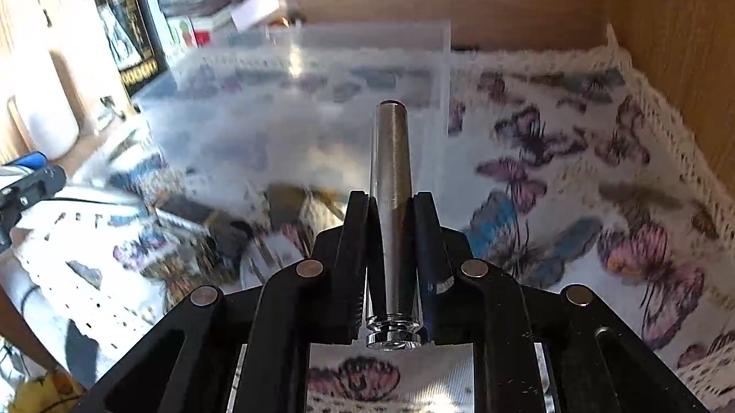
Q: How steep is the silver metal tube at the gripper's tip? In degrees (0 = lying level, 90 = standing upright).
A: 7 deg.
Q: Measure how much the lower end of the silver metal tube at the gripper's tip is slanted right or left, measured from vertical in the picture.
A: Right by 1 deg.
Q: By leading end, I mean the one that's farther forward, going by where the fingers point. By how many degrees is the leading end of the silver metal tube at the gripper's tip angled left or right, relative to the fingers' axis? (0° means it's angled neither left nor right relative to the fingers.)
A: 0 deg.
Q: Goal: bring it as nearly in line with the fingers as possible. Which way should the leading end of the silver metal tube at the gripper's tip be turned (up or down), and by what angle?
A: Turn it down by 26 deg.
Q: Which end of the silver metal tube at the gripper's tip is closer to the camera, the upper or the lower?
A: The lower end.
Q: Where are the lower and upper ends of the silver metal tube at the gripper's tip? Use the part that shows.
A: [394, 349] and [392, 101]
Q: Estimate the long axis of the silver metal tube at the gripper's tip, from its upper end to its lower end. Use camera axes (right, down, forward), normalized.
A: [-0.04, 0.82, -0.57]
